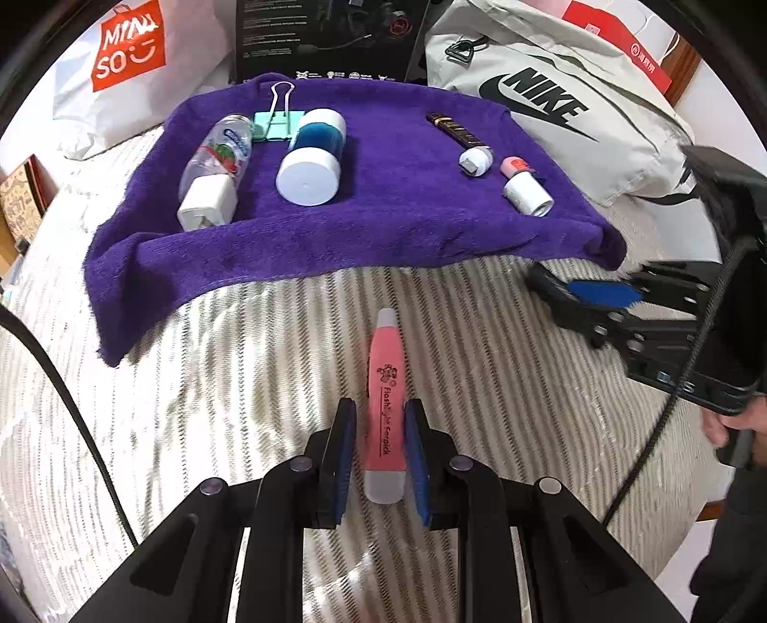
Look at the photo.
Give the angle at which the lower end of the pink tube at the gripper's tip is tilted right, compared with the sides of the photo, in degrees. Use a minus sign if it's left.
-1
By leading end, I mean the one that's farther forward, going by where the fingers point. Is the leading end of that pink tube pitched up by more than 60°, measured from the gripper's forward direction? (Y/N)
N
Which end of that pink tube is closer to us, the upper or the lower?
The lower end
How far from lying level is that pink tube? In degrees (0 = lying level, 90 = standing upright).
2°
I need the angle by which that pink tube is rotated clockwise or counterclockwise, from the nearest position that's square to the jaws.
Clockwise by 2°
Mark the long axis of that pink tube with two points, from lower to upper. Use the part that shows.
383,503 and 387,308
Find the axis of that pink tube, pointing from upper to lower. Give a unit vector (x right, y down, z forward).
[-0.02, 0.89, -0.46]
